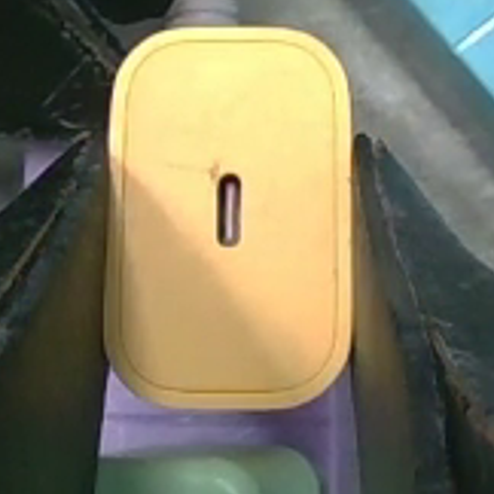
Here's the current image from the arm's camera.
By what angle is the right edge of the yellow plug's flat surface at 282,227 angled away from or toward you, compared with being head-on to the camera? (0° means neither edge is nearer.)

Toward me by 2°

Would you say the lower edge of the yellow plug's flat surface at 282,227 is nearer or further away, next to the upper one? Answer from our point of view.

Nearer

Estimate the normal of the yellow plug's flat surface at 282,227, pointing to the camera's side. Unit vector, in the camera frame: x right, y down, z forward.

[-0.06, -0.13, -0.99]

